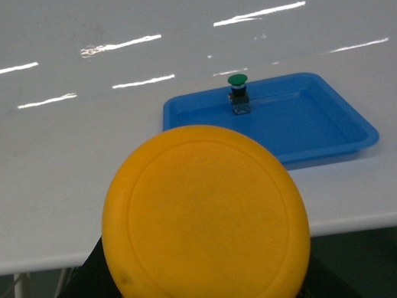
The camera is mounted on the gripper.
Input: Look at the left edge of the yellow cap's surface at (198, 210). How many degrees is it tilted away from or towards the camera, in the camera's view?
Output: 4 degrees towards the camera
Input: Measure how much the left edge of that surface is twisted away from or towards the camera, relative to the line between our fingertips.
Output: 2 degrees away from the camera
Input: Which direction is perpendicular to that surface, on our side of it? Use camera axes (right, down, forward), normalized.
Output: [0.08, -0.18, -0.98]
